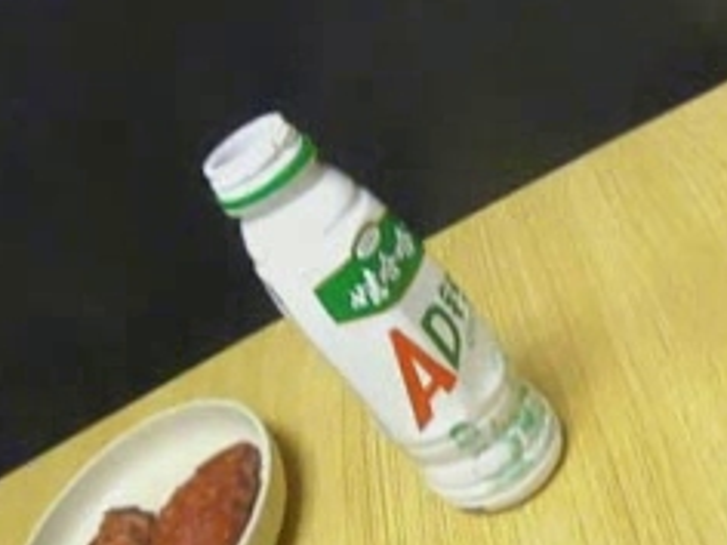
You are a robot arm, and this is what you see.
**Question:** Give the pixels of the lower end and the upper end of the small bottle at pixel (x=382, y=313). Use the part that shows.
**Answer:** (x=533, y=493) and (x=237, y=131)

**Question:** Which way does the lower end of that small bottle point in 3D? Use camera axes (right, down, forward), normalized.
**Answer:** [0.54, 0.76, 0.36]

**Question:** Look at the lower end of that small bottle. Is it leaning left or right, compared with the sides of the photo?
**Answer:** right

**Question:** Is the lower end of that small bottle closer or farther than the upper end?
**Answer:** farther

